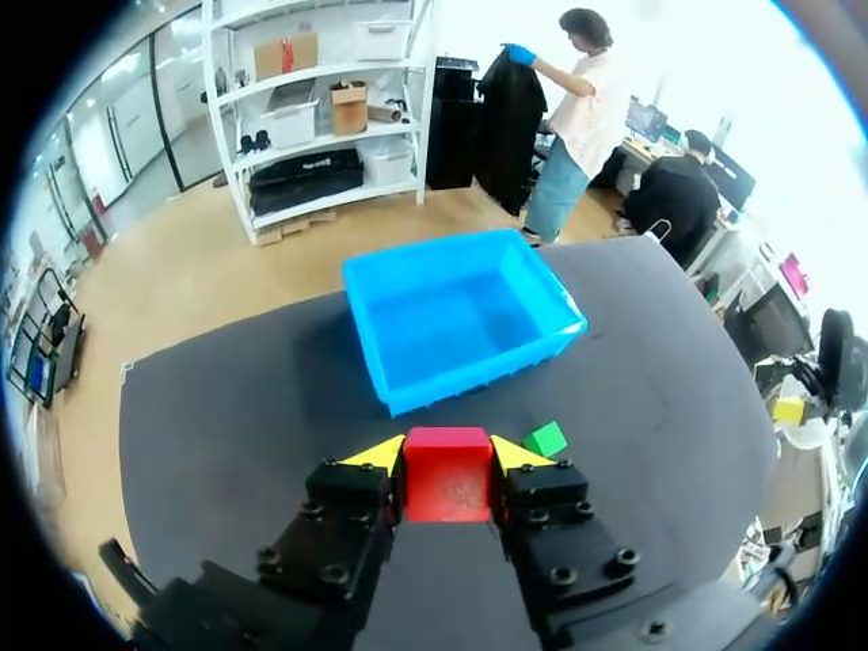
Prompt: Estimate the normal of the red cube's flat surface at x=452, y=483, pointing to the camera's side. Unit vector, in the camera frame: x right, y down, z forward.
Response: [-0.07, -0.18, -0.98]

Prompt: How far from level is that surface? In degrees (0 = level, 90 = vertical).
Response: 26°

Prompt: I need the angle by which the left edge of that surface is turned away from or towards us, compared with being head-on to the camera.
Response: 0°

